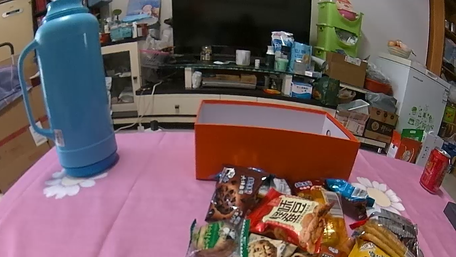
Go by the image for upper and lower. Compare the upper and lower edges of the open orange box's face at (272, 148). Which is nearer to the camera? The upper edge.
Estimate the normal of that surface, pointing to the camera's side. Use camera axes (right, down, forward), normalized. x=0.01, y=0.35, z=-0.94
